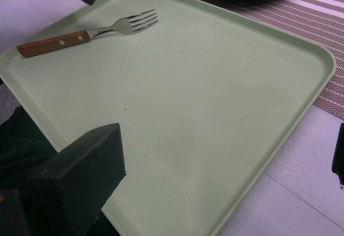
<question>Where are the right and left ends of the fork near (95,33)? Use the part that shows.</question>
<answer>(157,17) and (19,52)</answer>
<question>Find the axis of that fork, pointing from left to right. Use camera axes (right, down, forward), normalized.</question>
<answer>[0.95, -0.32, 0.00]</answer>
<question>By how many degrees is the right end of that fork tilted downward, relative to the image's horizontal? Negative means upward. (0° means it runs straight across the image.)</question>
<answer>-14</answer>
